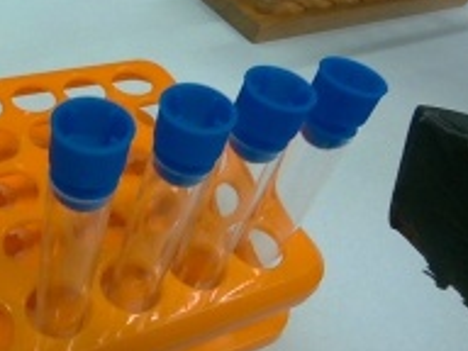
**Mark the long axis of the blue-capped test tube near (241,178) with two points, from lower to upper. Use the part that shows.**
(191,285) and (290,72)

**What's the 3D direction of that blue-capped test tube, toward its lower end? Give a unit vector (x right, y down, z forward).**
x=-0.29, y=0.66, z=0.70

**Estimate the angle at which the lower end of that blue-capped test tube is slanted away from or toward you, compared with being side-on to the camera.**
47 deg away.

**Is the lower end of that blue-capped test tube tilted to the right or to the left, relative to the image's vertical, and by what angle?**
25 deg left.

